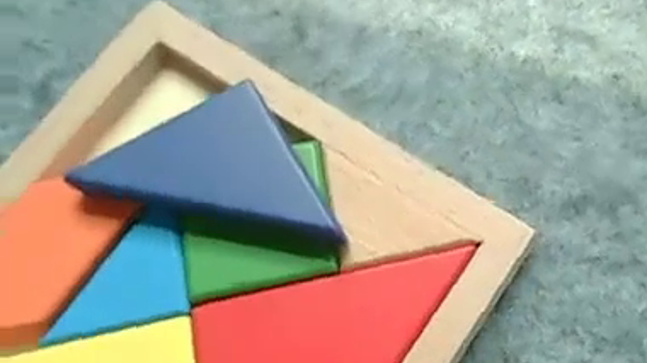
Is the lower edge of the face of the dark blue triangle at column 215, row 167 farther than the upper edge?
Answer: No
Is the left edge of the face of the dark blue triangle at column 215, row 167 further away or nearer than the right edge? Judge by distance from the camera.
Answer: Further away
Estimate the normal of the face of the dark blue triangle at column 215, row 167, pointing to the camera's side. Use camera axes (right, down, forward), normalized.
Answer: (-0.23, -0.41, -0.88)
